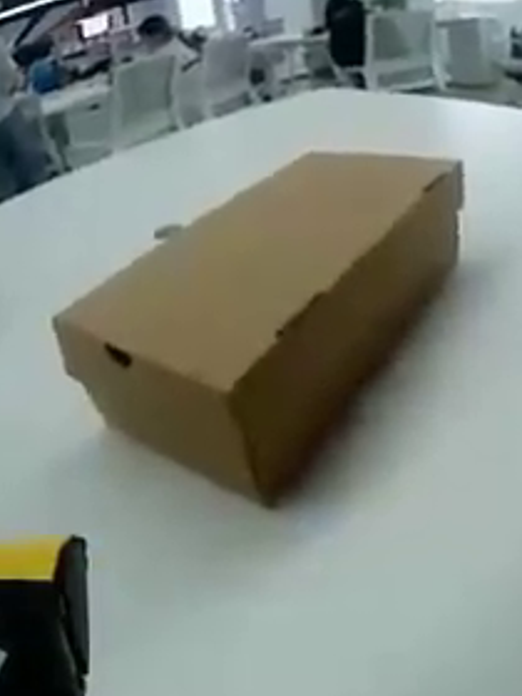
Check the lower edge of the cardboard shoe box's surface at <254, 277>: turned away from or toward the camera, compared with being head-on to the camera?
Toward

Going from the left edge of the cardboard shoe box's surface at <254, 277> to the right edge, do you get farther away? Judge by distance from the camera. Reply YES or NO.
NO

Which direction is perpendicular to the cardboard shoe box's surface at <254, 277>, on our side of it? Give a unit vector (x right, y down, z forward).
(-0.22, -0.78, -0.59)

